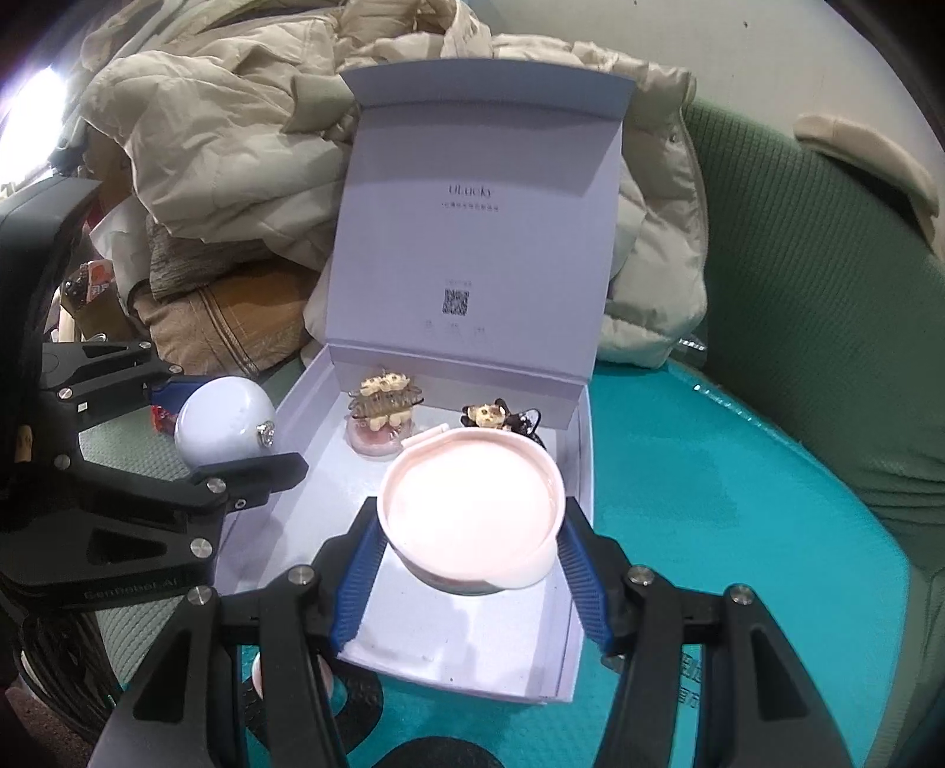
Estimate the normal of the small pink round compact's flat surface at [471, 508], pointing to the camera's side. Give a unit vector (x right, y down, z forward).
(-0.02, -0.72, -0.69)
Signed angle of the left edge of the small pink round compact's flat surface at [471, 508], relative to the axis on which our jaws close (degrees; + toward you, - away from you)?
-2
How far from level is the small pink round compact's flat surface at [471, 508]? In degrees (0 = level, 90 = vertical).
4 degrees
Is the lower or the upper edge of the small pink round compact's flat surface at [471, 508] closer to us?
the lower edge
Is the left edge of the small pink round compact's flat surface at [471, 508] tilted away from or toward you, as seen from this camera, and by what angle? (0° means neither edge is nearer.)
away from me by 1 degree
